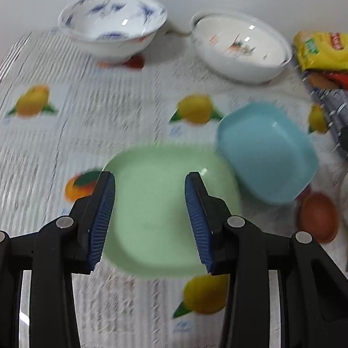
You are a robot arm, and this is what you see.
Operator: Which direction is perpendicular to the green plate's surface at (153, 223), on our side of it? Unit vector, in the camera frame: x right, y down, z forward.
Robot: [0.13, -0.38, -0.91]
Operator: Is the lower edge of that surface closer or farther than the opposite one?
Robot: Closer
